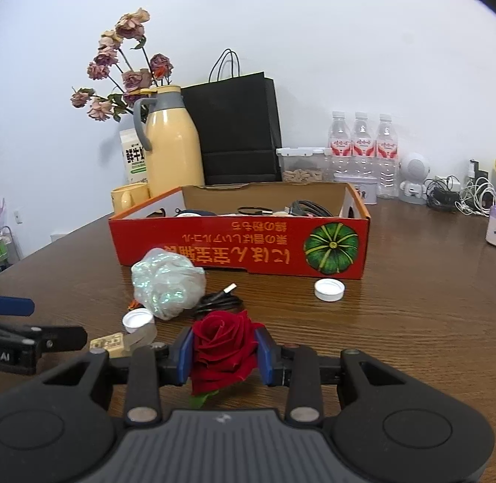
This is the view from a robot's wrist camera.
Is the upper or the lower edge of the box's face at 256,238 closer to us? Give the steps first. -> Normal (right, down, forward): x=-0.24, y=0.40, z=-0.88
Result: upper
